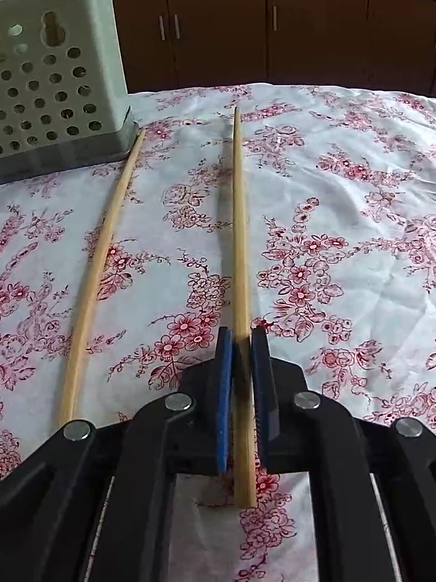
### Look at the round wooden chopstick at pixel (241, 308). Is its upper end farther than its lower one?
yes

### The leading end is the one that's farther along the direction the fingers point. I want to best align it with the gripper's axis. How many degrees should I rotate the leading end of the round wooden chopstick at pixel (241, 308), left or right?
turn it right by 2°

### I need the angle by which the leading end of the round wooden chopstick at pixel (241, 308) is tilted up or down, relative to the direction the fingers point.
up by 34°

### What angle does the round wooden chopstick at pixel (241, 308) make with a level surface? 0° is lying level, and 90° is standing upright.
0°

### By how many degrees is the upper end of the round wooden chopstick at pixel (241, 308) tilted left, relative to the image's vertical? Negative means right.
1

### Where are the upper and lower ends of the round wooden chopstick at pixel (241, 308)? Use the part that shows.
(236, 106) and (246, 507)

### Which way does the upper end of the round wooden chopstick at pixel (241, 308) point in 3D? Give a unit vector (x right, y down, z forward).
x=0.02, y=-0.82, z=0.57

